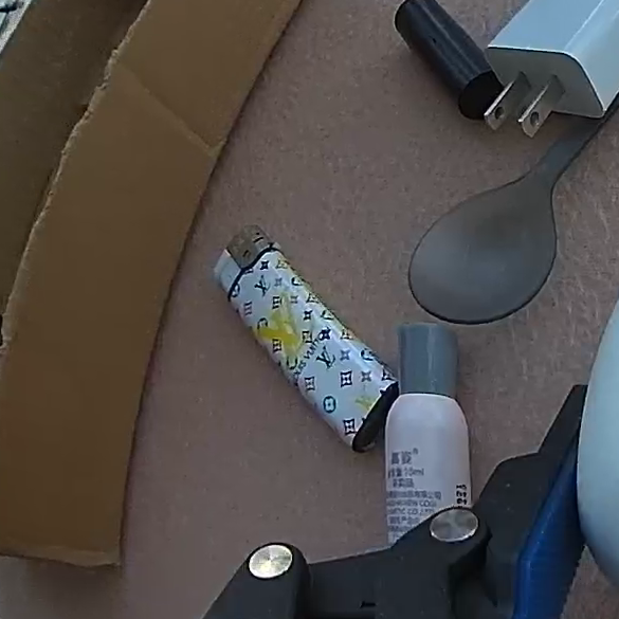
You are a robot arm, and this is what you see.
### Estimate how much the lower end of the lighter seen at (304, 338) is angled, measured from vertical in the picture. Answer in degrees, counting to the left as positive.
-39

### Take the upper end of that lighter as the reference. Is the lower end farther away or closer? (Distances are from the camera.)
Closer

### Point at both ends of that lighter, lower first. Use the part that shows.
(385, 430) and (231, 240)

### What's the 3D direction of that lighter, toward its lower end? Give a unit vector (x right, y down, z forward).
(0.52, 0.56, -0.64)

